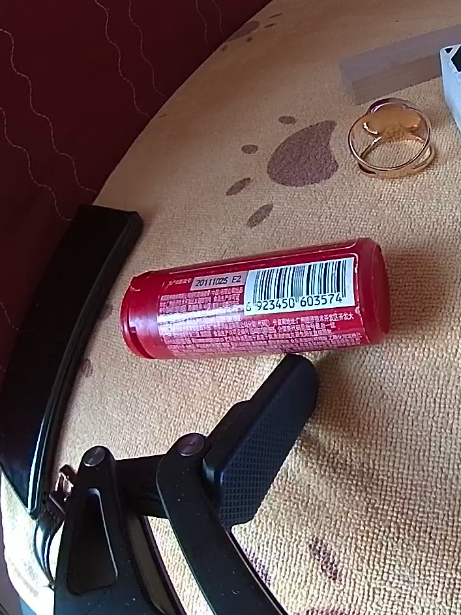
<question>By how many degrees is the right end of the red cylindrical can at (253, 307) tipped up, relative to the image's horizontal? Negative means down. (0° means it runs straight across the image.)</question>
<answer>5</answer>
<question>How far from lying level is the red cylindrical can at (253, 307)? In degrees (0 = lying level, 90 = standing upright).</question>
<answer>1°</answer>
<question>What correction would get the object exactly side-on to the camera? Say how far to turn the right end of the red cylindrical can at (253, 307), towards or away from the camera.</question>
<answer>turn it 32° away from the camera</answer>
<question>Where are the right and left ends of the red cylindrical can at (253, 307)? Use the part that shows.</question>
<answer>(389, 293) and (120, 316)</answer>
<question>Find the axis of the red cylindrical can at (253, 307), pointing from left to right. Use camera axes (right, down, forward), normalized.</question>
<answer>x=0.85, y=-0.08, z=-0.53</answer>
